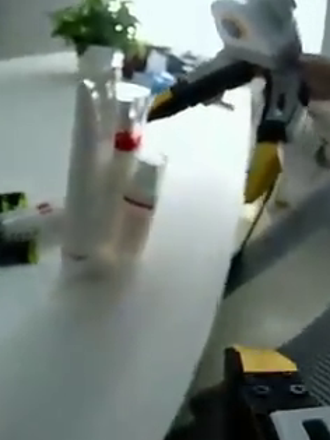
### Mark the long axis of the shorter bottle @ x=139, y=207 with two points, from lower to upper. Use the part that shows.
x=125, y=259 and x=151, y=155

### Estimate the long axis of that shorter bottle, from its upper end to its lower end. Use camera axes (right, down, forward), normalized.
x=-0.26, y=0.80, z=0.54

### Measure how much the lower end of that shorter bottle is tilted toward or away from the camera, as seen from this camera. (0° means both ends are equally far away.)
33° away from the camera

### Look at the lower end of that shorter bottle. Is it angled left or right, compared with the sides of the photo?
left

